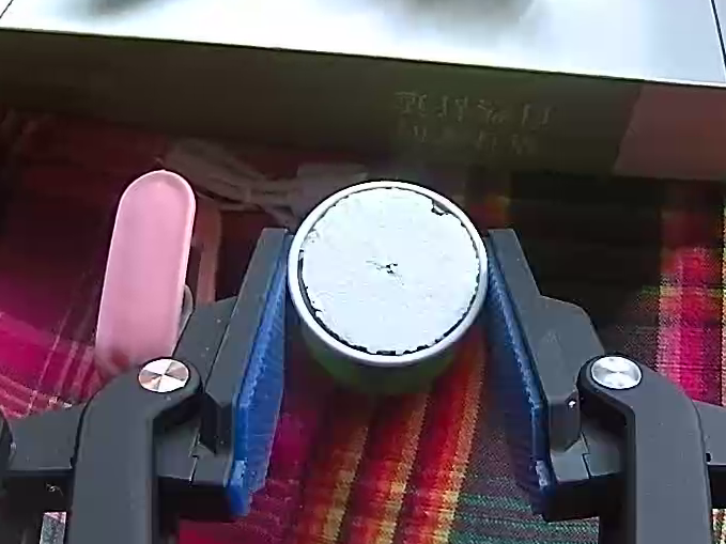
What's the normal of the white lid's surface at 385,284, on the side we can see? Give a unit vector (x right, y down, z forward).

(-0.07, -0.38, -0.92)

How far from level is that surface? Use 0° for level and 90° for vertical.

3 deg

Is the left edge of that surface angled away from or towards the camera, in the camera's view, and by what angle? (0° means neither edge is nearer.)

2 deg away

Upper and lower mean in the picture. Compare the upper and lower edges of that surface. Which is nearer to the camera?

Lower

